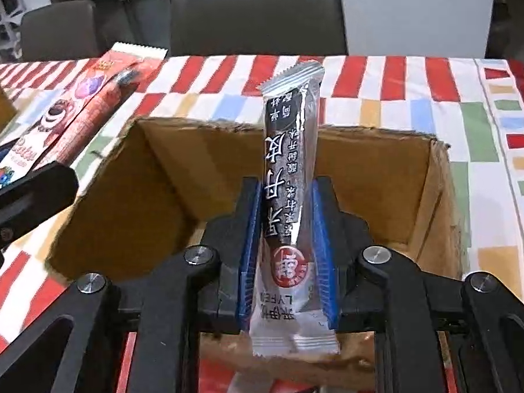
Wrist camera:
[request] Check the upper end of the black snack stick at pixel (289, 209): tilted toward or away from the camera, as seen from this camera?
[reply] Away from the camera.
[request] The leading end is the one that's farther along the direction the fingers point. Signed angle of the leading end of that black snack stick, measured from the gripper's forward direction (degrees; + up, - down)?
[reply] 48
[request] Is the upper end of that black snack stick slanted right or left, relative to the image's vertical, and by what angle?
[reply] 0 deg.
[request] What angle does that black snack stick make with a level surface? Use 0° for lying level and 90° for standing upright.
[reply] 25 deg.
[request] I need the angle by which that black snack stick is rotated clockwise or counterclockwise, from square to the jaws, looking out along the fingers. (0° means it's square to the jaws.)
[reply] 1 deg clockwise.
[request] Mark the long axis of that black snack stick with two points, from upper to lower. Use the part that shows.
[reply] (289, 60) and (288, 355)
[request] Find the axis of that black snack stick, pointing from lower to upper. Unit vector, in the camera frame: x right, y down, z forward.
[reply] [0.03, -0.98, 0.18]
